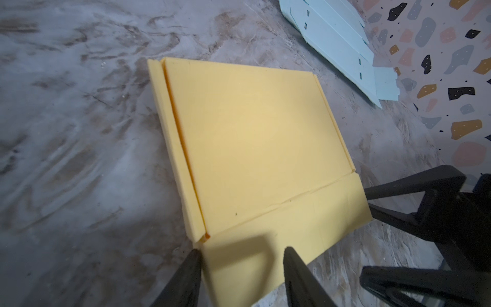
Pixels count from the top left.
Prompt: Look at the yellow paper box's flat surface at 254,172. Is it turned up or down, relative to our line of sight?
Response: Up.

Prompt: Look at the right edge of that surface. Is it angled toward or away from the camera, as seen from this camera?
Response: Away.

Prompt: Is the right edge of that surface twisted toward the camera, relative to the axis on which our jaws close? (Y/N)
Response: N

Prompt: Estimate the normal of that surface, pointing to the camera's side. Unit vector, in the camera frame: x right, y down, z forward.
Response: (0.46, -0.32, -0.83)

